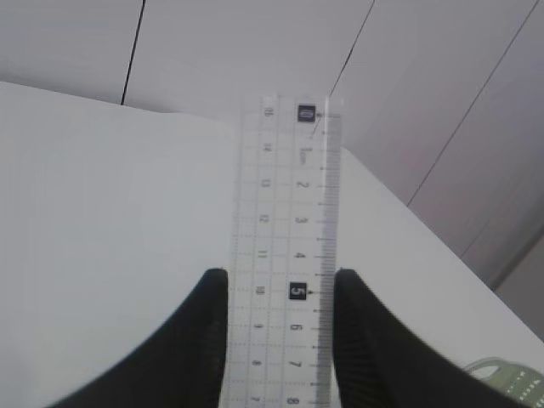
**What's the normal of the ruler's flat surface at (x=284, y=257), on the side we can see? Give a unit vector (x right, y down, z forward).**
x=-0.02, y=0.10, z=-1.00

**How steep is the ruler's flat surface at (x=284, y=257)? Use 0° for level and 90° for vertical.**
67 degrees.

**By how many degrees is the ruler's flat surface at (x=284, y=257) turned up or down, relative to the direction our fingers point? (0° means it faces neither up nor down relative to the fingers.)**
Up by 17 degrees.

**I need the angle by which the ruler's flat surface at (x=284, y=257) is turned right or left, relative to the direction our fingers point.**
Left by 1 degree.

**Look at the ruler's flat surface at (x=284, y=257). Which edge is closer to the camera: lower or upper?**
Upper.

